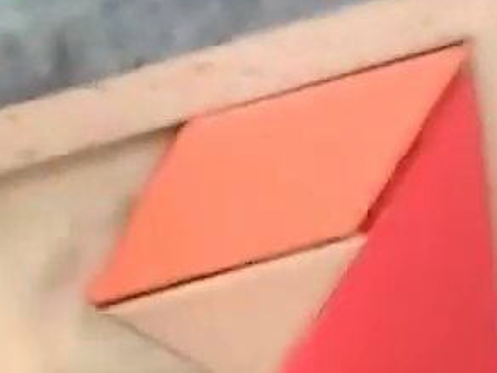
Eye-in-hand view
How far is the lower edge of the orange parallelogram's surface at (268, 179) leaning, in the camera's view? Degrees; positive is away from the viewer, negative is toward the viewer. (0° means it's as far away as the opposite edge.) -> 0
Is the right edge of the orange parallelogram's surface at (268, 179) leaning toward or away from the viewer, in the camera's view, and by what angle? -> away from the viewer by 18 degrees
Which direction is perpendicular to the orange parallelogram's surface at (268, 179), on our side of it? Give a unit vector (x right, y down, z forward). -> (0.30, 0.01, -0.96)
